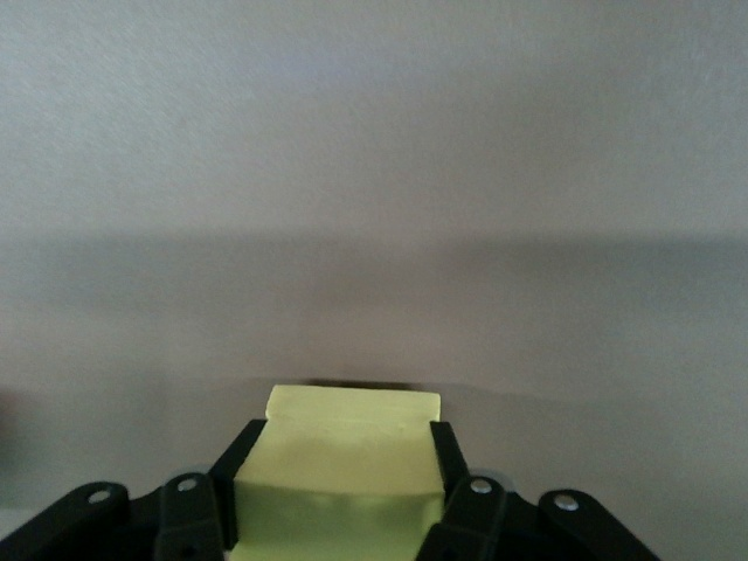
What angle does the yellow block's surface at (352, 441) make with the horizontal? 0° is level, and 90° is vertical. 86 degrees
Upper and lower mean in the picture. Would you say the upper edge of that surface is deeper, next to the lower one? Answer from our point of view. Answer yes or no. yes
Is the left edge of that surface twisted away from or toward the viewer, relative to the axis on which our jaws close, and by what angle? 4 degrees toward the viewer
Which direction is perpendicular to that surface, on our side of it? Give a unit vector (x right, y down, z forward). [0.04, -0.96, -0.28]
